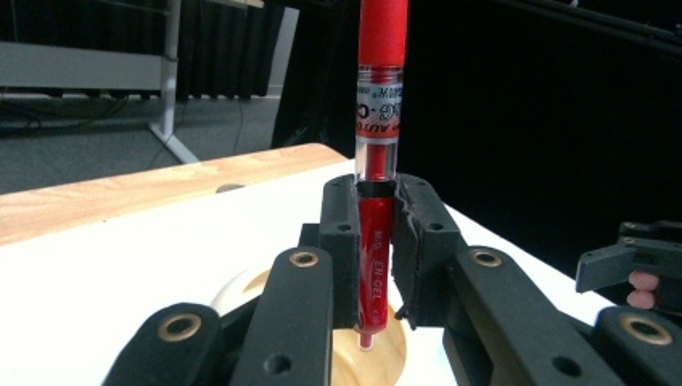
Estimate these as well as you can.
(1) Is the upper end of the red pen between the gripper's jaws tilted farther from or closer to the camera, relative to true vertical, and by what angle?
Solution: farther from the camera by 10 degrees
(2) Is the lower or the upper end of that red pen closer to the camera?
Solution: the upper end
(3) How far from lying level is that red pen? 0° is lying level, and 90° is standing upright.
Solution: 68 degrees
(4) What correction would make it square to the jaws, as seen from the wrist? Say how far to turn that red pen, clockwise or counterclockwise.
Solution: 0 degrees
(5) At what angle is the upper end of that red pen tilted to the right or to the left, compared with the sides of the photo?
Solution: to the right by 2 degrees
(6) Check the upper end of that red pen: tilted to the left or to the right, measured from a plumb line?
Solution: to the left
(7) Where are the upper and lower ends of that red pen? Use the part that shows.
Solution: (381, 0) and (371, 349)
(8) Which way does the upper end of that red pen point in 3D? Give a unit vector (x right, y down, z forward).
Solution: x=0.00, y=-0.97, z=-0.25
